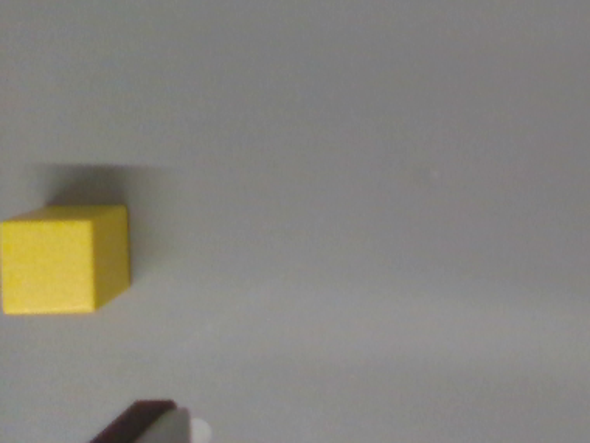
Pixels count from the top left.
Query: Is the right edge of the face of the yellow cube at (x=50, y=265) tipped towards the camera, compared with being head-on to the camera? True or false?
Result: True.
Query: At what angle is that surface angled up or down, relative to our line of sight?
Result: Down by 13 degrees.
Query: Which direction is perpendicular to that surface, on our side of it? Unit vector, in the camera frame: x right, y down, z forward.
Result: x=-0.14, y=0.18, z=-0.97
